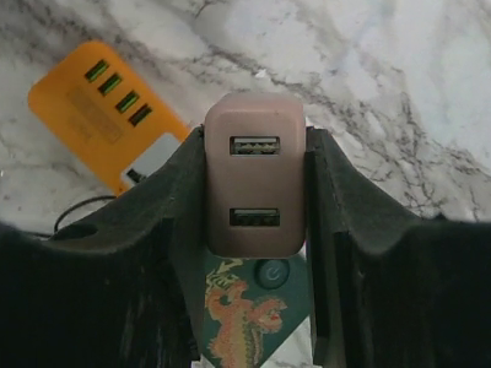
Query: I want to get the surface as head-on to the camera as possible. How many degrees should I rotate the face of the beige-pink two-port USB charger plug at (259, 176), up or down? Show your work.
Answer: Normal (right, down, forward): x=-0.02, y=0.27, z=-0.96
Result: turn it up by 15°
